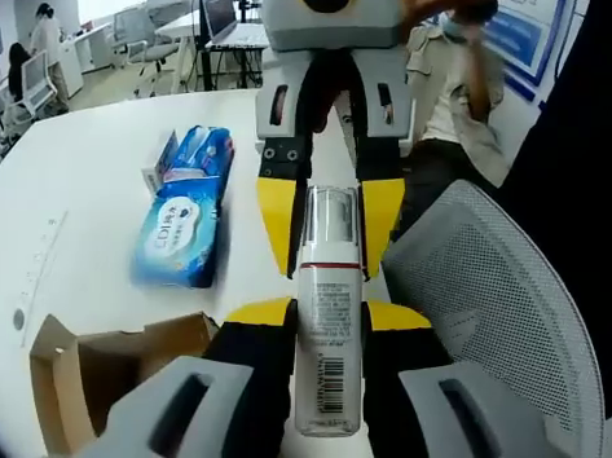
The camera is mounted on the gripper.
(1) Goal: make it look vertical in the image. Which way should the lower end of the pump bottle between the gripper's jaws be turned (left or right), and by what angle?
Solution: 0 degrees
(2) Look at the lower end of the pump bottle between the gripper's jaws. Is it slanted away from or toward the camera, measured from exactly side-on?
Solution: toward
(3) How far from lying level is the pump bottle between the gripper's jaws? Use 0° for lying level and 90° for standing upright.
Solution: 11 degrees
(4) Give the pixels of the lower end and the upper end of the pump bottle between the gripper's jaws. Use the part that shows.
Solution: [328, 437] and [330, 186]
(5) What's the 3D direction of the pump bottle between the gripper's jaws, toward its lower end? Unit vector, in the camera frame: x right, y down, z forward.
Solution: x=-0.05, y=0.90, z=-0.44
